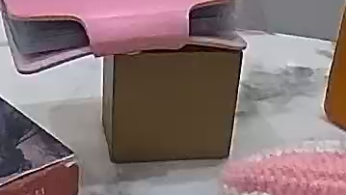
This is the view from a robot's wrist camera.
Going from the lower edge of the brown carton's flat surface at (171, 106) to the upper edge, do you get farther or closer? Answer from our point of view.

Closer.

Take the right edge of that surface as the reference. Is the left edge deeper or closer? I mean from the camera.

Closer.

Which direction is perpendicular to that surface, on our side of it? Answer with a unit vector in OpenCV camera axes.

[0.16, 0.53, -0.83]

